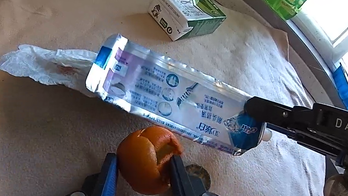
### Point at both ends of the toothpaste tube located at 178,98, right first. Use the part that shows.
260,141 and 95,58

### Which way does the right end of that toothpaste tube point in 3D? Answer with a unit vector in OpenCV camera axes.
(0.86, 0.42, 0.27)

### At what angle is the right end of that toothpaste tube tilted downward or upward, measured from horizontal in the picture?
27° down

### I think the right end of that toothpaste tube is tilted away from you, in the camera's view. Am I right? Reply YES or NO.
YES

